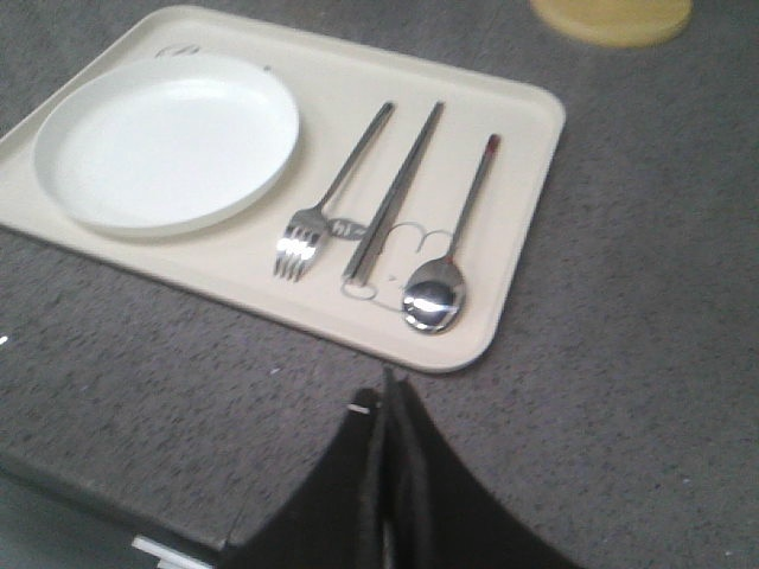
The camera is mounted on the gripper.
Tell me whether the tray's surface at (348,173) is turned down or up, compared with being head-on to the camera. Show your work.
Normal (right, down, forward): (0.02, -0.58, -0.81)
Result: Up.
